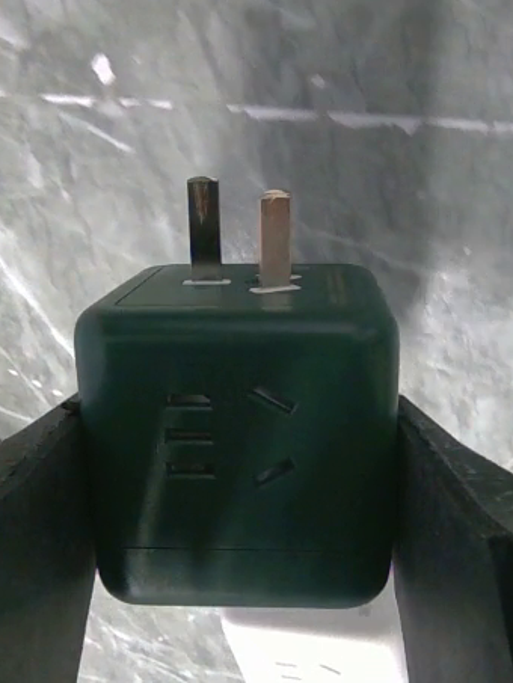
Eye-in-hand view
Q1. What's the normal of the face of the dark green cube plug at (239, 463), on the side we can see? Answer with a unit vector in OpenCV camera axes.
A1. (-0.09, 0.24, -0.97)

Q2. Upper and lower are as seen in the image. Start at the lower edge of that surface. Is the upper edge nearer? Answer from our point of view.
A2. yes

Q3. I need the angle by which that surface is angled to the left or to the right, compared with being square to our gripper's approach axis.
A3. 4 degrees left

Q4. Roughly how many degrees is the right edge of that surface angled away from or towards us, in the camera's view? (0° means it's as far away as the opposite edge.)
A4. 7 degrees towards

